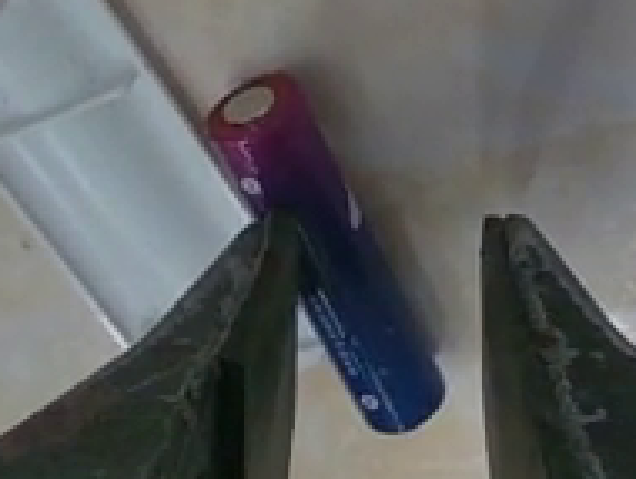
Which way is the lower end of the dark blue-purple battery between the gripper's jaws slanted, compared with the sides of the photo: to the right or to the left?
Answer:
right
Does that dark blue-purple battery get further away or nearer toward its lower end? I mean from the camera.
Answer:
further away
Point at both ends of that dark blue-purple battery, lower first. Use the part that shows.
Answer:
(418, 425) and (249, 82)
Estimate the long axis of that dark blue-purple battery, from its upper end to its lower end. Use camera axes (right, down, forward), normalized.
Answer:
(0.39, 0.77, 0.50)
